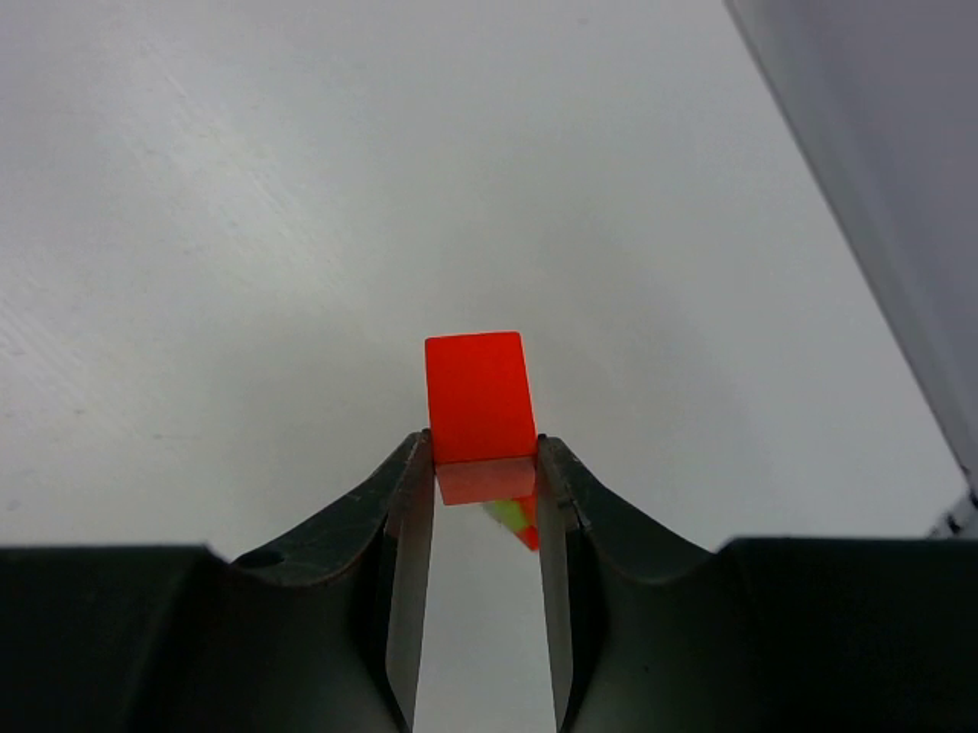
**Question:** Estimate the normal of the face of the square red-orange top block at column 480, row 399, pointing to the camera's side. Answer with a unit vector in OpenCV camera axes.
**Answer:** [0.08, -0.41, -0.91]

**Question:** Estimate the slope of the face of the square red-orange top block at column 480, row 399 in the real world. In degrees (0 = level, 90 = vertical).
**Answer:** 31°

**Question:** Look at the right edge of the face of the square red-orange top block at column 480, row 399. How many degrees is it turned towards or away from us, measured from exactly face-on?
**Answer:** away by 4°

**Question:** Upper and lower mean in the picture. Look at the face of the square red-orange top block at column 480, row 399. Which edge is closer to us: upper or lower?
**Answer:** lower

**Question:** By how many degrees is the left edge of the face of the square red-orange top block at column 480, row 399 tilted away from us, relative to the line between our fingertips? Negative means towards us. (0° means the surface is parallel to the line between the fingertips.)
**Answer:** -5

